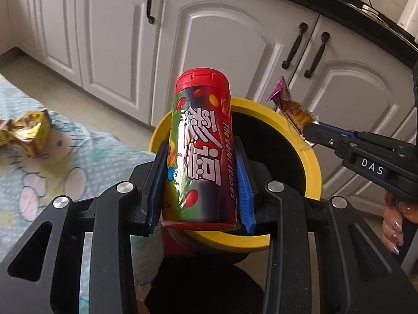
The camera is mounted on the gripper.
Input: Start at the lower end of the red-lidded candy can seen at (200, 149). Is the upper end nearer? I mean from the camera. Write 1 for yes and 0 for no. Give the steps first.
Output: Ends: upper (201, 68); lower (198, 230)
Axis, lower to upper (right, down, forward): [0.00, -0.94, 0.34]
Result: 0
